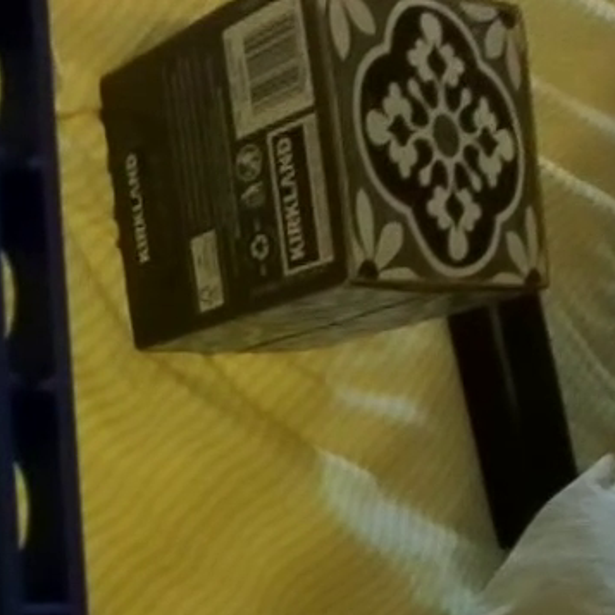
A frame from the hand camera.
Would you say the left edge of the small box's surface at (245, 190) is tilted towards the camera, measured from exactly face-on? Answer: no
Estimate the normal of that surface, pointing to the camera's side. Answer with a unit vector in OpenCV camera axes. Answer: (-0.58, 0.00, -0.81)
